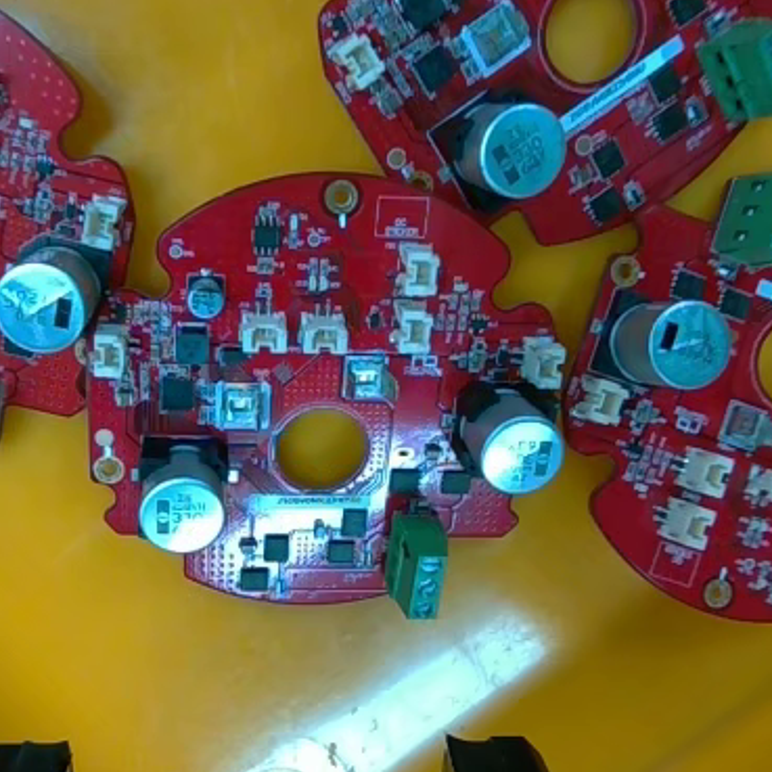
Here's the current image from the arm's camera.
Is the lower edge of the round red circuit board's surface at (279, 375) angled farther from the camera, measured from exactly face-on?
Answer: Yes.
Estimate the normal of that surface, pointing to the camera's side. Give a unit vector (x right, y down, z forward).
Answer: [0.20, 0.36, -0.91]
